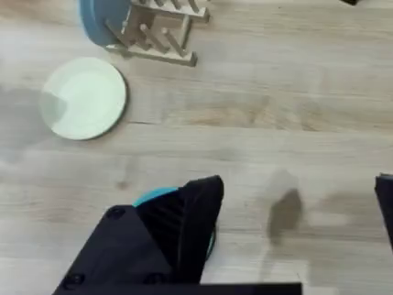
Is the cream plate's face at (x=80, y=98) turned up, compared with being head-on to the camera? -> yep
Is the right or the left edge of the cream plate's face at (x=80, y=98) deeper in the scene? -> the left edge
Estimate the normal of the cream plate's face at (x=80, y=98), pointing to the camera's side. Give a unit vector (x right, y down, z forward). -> x=-0.33, y=-0.21, z=-0.92
